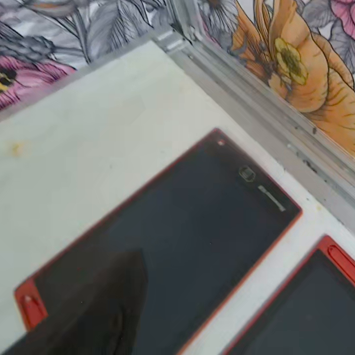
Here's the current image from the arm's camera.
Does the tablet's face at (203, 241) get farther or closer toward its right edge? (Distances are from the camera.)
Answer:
Closer
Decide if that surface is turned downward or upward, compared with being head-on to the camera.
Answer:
Up
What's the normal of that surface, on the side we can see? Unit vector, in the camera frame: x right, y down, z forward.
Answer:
x=-0.26, y=-0.46, z=-0.85
